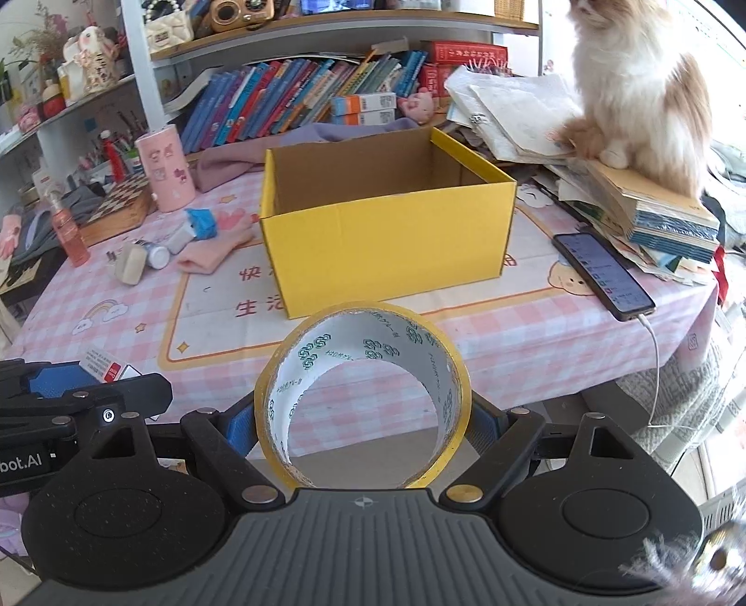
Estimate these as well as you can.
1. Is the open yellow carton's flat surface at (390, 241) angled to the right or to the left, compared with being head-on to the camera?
right
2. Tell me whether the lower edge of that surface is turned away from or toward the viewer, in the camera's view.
away
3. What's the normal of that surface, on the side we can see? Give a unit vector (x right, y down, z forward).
[0.24, 0.66, -0.71]
